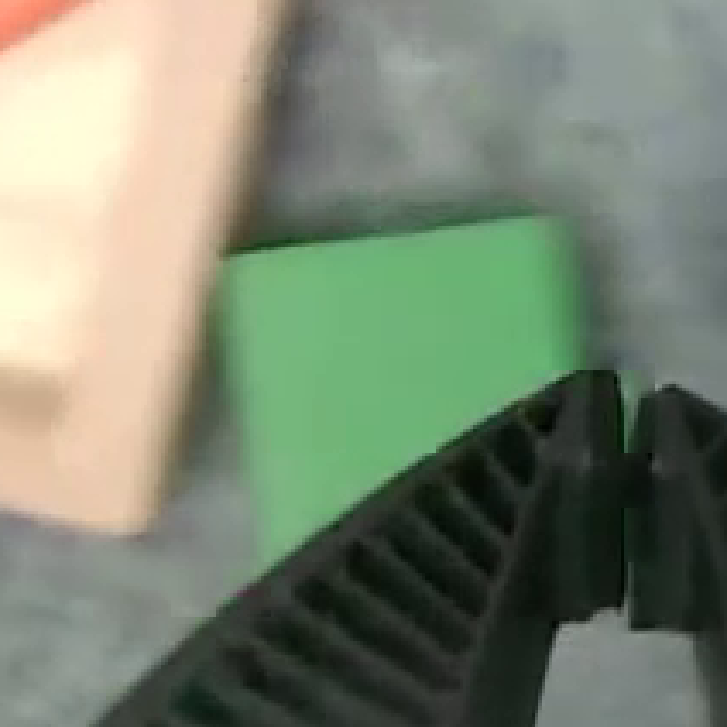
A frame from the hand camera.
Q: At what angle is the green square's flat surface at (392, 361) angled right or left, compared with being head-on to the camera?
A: left by 8 degrees
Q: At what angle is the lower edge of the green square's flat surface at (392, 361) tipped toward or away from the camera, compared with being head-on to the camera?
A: away from the camera by 11 degrees
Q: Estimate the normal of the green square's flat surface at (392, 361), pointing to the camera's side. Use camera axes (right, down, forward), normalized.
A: (-0.15, 0.19, -0.97)
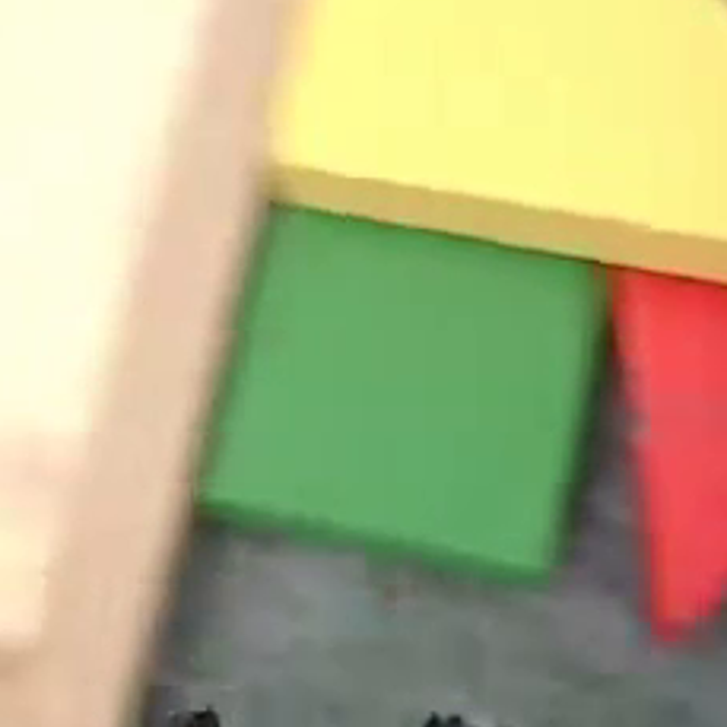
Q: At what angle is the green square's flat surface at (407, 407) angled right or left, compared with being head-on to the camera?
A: right by 2 degrees
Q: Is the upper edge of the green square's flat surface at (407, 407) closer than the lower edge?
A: nope
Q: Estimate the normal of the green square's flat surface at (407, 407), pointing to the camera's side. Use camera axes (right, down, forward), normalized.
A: (0.00, -0.45, -0.89)
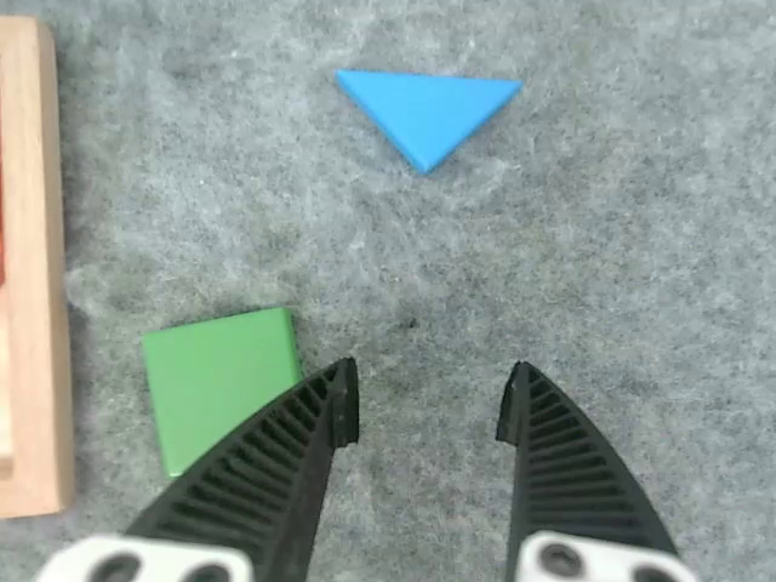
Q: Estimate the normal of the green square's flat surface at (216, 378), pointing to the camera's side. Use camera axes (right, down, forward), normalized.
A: (0.03, -0.06, -1.00)
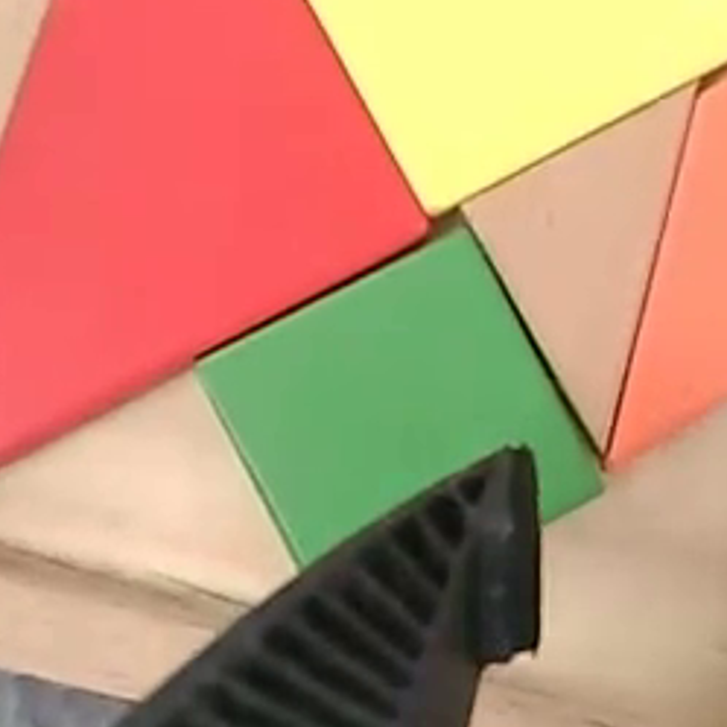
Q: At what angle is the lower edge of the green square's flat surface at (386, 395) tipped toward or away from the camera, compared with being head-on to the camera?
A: toward the camera by 4 degrees
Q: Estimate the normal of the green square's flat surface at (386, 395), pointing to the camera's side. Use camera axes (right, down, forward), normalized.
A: (-0.05, -0.10, -0.99)
